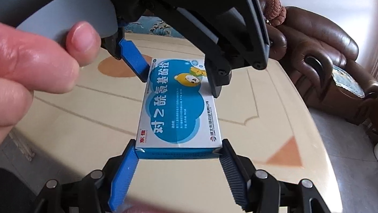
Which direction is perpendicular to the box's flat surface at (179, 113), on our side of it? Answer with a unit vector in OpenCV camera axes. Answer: x=0.06, y=-0.65, z=-0.76
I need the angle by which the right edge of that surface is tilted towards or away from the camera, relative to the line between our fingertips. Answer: away from the camera by 1 degree
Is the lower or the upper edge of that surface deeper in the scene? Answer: the upper edge
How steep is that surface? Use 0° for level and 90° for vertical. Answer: 11 degrees
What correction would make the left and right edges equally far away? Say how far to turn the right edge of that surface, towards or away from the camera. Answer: turn it towards the camera by 1 degree
